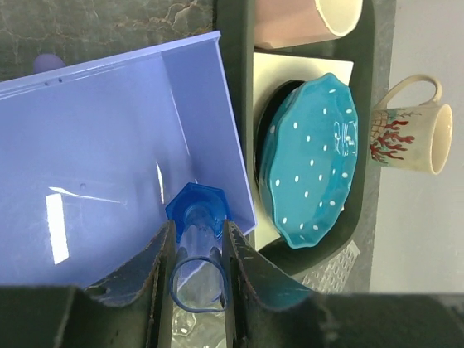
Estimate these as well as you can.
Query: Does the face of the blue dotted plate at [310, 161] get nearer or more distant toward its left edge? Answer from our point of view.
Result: Nearer
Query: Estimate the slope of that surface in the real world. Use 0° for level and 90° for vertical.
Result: 5 deg
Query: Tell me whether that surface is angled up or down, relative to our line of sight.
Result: Down
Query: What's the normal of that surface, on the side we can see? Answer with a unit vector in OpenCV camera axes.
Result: (0.74, 0.17, -0.65)
